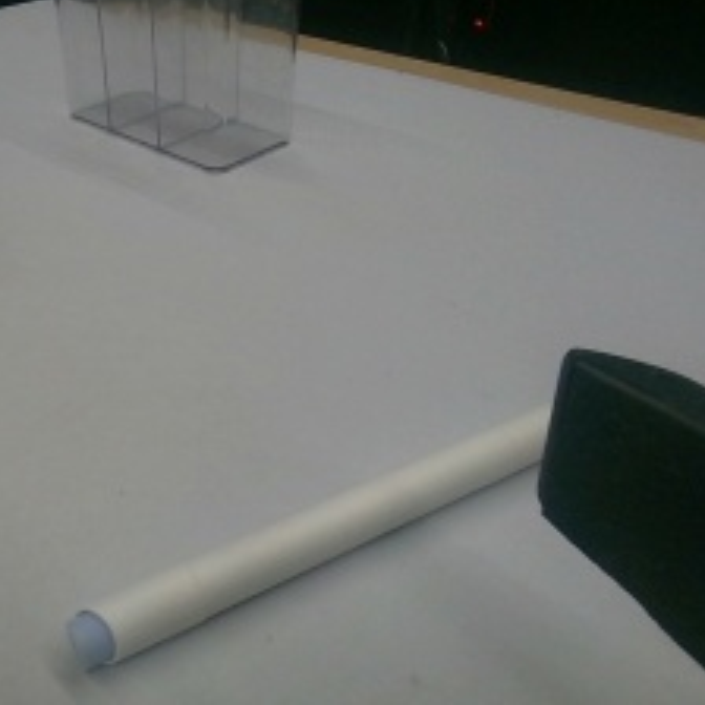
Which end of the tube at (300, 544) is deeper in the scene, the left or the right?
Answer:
The right end
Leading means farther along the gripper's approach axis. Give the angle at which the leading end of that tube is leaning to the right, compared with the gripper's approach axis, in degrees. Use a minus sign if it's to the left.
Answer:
67
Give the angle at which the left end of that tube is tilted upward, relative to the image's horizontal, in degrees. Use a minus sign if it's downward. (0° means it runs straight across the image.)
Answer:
-24
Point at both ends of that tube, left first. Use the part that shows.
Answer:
(52, 656) and (561, 425)
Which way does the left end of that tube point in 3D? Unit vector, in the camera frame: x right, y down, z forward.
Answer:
(-0.77, 0.29, -0.57)
